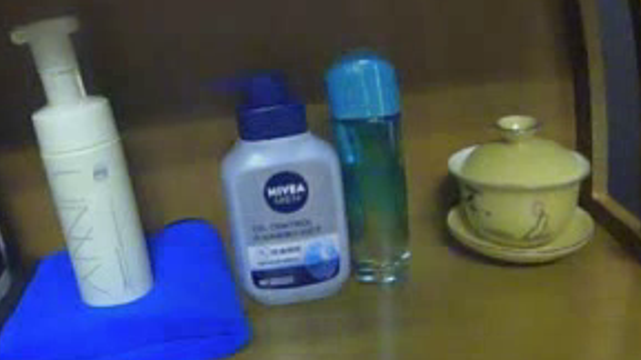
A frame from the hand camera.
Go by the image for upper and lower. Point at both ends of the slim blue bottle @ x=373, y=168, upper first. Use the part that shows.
x=356, y=52 and x=381, y=285
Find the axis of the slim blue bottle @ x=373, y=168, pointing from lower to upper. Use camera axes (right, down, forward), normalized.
(-0.10, -0.93, -0.34)
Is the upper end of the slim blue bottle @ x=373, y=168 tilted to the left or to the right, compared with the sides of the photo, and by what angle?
6 deg left
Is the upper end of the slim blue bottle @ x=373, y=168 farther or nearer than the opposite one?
Nearer
